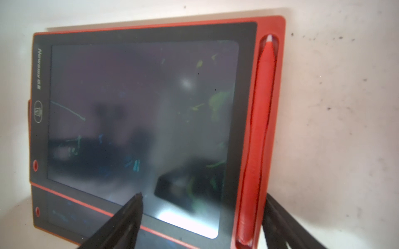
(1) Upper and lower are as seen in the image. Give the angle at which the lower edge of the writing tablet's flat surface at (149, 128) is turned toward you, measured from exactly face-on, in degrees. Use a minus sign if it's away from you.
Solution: -5
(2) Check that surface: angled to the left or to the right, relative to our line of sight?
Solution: left
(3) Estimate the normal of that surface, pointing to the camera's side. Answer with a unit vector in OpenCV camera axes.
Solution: x=-0.27, y=0.06, z=-0.96
